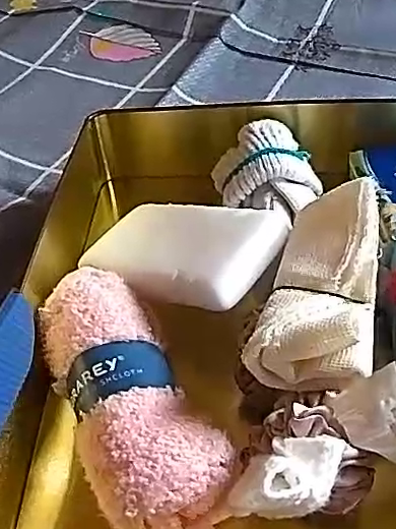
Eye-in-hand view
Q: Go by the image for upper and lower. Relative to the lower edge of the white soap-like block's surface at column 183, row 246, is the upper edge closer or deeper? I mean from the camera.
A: deeper
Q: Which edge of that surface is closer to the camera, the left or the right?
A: the right edge
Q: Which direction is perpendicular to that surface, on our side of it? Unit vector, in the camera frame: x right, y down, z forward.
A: x=-0.36, y=-0.77, z=-0.53
